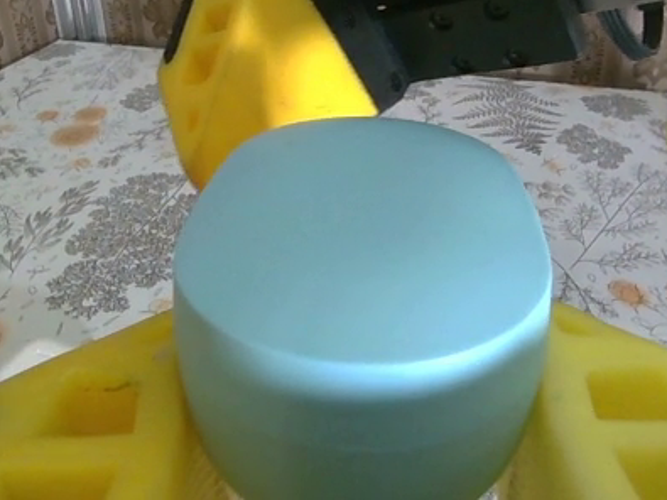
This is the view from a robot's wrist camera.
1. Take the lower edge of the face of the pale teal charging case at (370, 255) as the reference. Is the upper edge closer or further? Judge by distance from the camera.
Further.
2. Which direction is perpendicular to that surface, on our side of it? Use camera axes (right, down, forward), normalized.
[-0.02, -0.71, -0.70]
